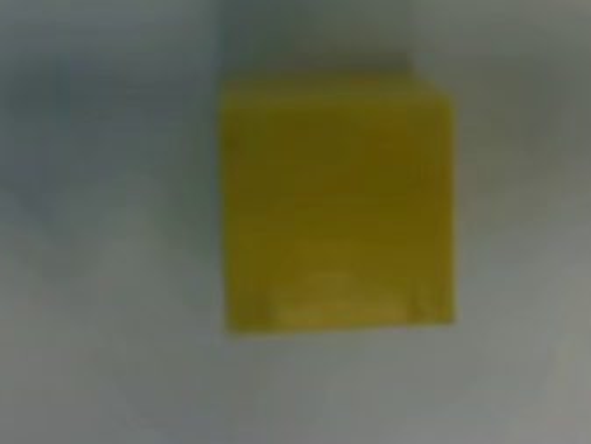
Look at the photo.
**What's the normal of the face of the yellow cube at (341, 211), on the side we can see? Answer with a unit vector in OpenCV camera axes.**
[0.03, 0.23, -0.97]

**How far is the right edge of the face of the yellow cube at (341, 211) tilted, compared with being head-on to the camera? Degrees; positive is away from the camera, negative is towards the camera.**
4

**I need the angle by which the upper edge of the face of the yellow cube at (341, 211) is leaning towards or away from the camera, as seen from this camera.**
13° towards the camera

